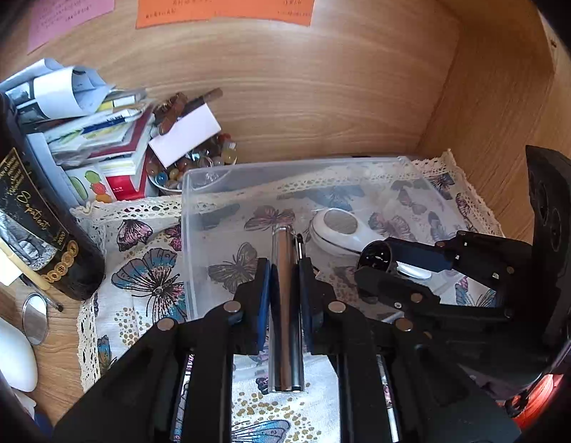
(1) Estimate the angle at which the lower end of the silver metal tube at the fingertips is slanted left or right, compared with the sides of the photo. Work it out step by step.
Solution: Ends: lower (285, 392); upper (284, 225)
Result: 0 degrees
